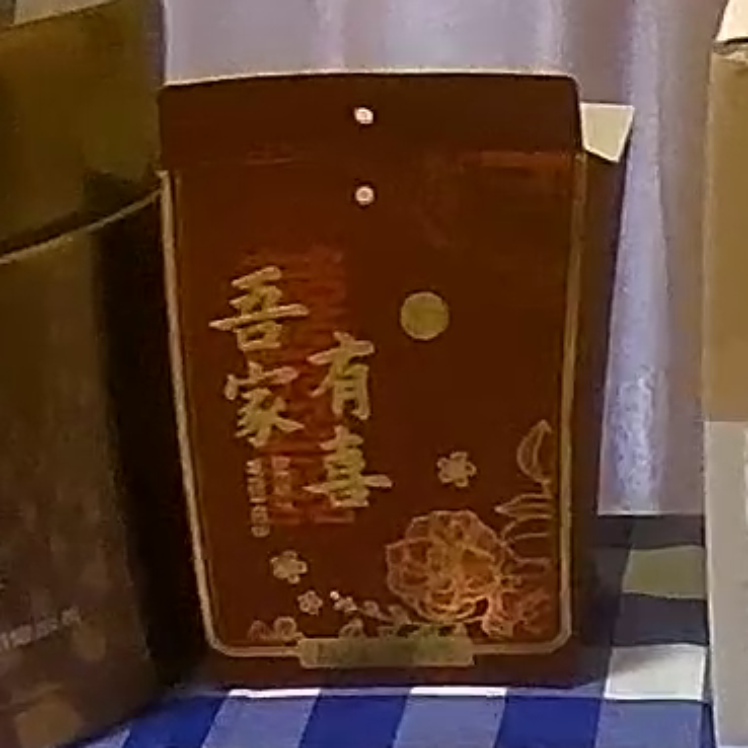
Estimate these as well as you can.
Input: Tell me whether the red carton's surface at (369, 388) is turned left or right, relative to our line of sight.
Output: Left.
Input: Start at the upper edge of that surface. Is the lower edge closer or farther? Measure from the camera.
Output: Farther.
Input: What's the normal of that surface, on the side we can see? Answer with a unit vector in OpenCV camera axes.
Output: x=-0.23, y=0.35, z=-0.91
